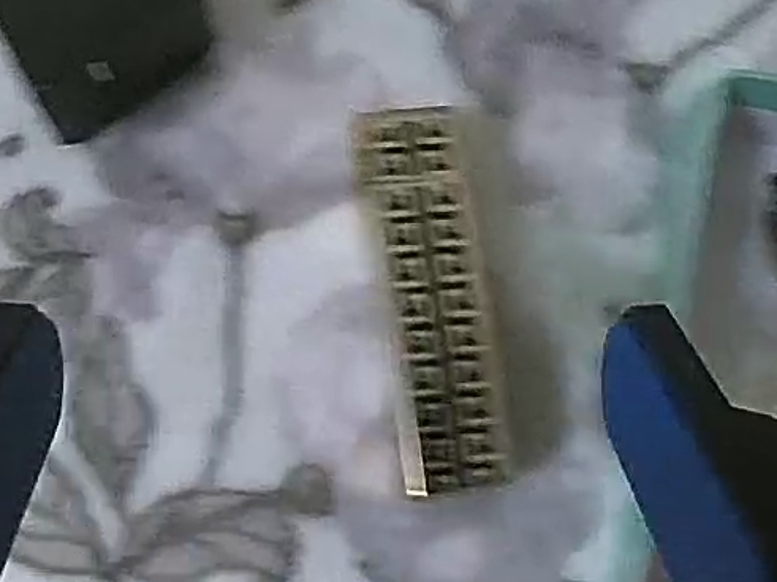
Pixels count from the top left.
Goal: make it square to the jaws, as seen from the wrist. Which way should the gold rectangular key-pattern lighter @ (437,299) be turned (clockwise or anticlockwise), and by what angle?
Turn it clockwise by 8°
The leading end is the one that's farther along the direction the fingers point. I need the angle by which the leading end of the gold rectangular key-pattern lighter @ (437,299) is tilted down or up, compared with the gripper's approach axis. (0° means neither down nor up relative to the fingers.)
Up by 53°
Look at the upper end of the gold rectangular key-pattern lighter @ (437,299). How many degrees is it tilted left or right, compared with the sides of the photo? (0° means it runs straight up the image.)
Left by 8°
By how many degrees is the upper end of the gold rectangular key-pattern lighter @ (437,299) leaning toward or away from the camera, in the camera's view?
Away by 8°
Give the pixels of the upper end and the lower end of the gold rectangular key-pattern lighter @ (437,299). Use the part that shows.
(410,106) and (462,492)
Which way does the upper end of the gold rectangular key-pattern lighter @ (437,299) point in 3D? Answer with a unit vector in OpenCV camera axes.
x=-0.12, y=-0.98, z=0.15
